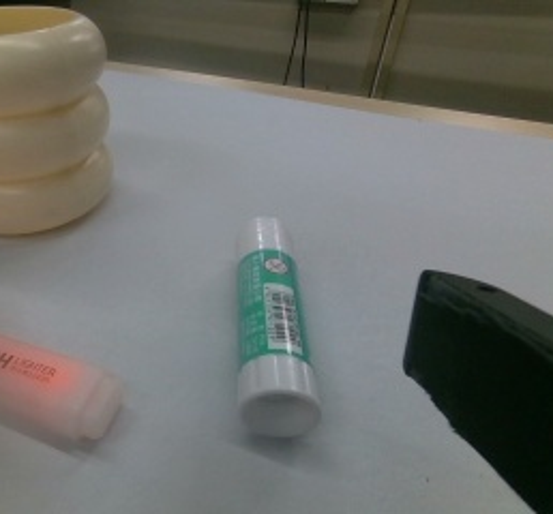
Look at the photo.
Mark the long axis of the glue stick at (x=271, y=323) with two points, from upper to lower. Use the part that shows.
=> (x=261, y=218) and (x=281, y=435)
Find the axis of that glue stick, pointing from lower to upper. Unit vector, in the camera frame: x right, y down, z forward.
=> (-0.08, -0.62, 0.78)
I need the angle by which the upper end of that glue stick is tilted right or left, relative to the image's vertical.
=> 5° left.
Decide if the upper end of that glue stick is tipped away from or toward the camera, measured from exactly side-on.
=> Away.
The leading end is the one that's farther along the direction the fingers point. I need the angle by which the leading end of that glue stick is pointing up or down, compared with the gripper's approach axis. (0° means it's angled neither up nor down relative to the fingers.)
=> 21° up.
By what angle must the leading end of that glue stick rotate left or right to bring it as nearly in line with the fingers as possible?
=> Turn it 9° left.
